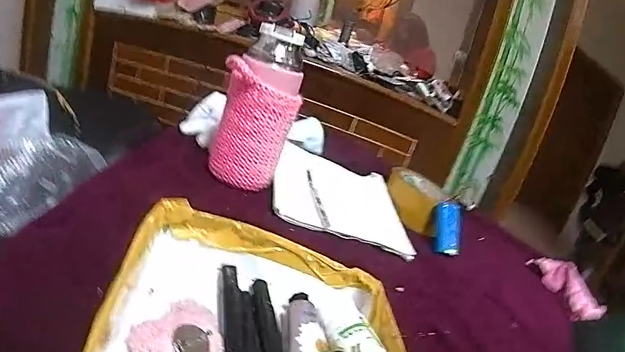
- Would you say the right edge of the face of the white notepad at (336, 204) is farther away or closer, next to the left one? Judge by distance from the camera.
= Farther away.
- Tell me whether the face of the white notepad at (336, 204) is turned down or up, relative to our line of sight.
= Up.
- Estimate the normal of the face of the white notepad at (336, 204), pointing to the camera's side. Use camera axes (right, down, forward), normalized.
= [0.39, -0.83, -0.39]
